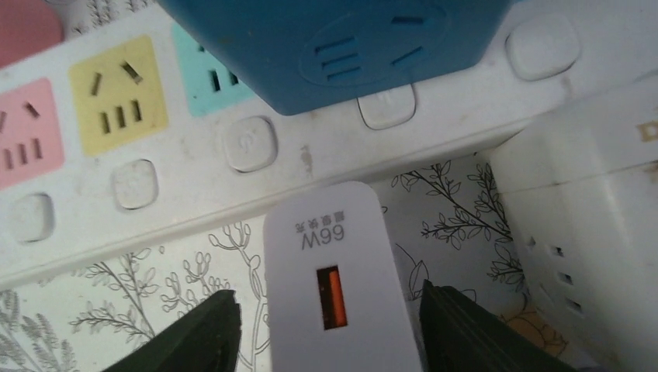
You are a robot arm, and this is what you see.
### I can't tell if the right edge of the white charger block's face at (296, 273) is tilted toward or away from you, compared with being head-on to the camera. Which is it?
toward

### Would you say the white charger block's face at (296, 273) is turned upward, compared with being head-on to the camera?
yep

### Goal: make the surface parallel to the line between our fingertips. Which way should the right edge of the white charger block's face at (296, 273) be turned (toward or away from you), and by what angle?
turn it 14° away from me

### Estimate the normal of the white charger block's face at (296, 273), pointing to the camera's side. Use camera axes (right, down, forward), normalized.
[-0.28, -0.37, -0.89]

